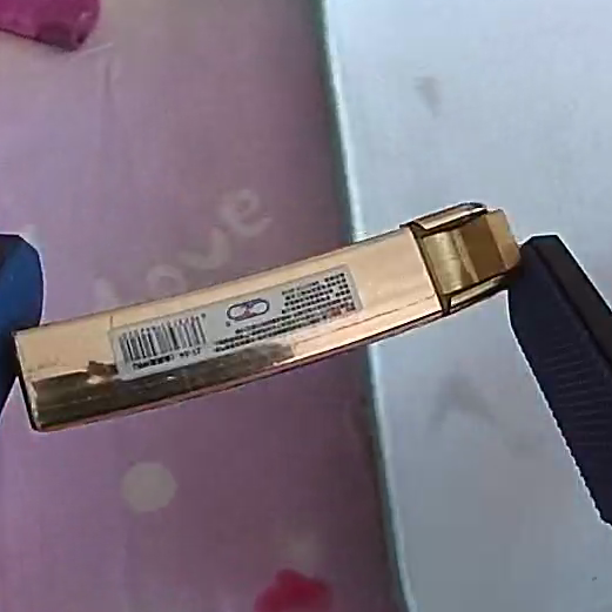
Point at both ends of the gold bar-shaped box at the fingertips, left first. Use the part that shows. (21,389) and (514,236)
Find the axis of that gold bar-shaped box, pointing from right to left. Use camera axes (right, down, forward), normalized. (-0.92, 0.30, -0.25)
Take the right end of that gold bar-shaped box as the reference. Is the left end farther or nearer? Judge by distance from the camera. nearer
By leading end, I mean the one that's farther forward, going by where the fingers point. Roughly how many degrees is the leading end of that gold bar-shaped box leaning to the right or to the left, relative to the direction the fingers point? 71 deg right
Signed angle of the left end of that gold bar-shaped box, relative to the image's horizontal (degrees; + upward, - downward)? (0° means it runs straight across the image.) -17
